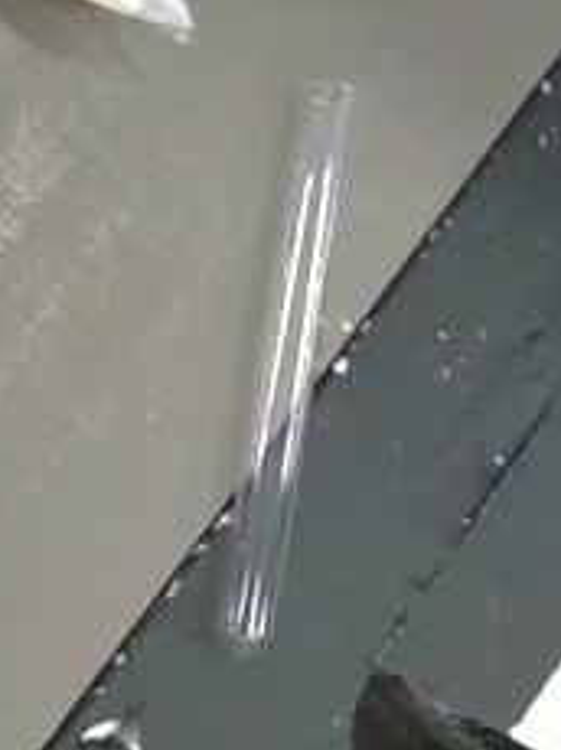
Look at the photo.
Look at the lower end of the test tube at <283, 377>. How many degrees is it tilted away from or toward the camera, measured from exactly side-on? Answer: 7 degrees toward.
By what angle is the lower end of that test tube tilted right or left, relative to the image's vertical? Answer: 9 degrees left.
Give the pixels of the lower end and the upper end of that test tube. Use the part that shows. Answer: <240, 653> and <329, 82>
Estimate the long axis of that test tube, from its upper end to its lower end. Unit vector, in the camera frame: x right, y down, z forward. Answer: [-0.14, 0.98, -0.12]
